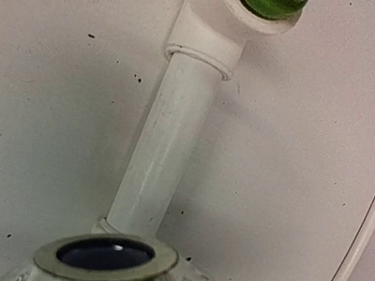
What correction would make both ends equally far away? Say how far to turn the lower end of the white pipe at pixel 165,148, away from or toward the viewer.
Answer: Turn it toward the viewer by 3 degrees.
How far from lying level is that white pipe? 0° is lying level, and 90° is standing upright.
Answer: 1 degree.
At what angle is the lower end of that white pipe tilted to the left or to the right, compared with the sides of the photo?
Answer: Left by 22 degrees.
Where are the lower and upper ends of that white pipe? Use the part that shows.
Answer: 129,235 and 200,60
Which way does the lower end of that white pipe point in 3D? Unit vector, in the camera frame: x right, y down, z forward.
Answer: x=-0.39, y=0.92, z=0.01
